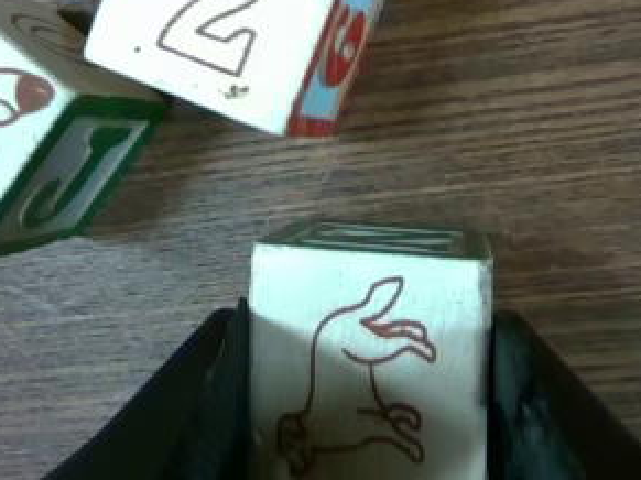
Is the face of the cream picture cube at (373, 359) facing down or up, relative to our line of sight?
Down.
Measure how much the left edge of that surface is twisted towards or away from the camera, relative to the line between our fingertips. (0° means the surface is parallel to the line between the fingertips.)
7 deg away from the camera.
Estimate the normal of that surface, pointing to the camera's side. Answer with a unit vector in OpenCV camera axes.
[-0.18, 0.17, -0.97]
